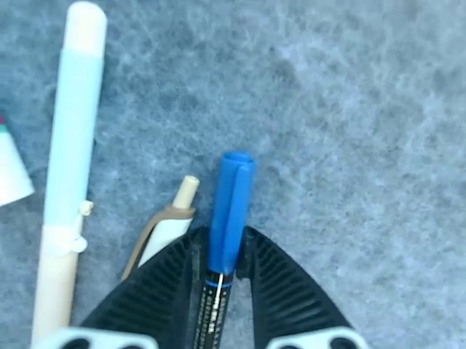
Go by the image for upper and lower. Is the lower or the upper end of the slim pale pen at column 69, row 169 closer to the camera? the upper end
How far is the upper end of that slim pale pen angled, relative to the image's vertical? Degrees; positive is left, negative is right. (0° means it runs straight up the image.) -7
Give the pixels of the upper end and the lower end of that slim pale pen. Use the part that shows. column 91, row 3 and column 48, row 341
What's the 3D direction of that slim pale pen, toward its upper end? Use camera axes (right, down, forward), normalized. x=0.22, y=-0.96, z=-0.19
